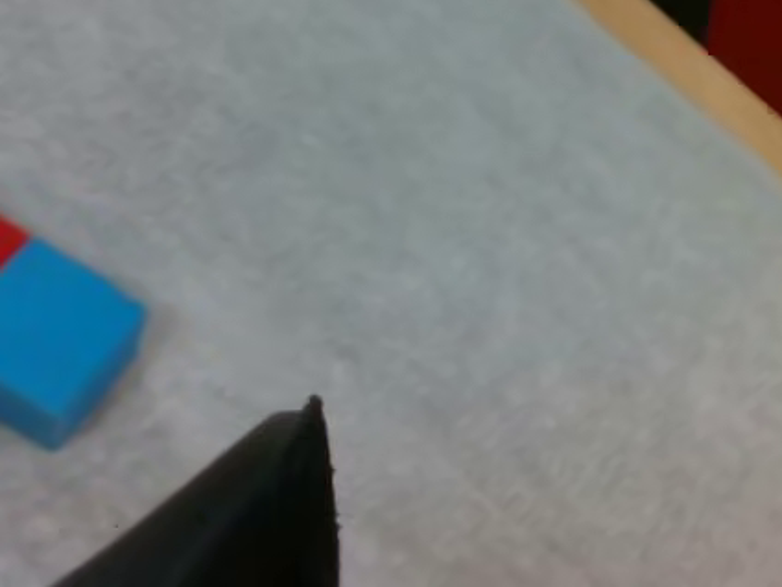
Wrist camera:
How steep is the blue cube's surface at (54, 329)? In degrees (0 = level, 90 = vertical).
0°

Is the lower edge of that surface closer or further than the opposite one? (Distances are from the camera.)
Closer

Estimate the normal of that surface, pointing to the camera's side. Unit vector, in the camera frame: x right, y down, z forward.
(0.26, -0.35, -0.90)

